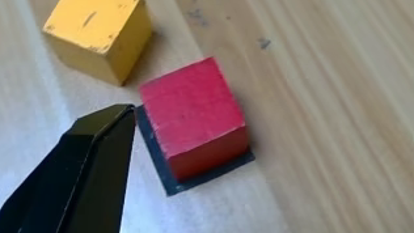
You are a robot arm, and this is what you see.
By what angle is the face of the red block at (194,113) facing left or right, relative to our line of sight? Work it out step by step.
Normal (right, down, forward): (-0.09, -0.36, -0.93)
Result: Left by 7 deg

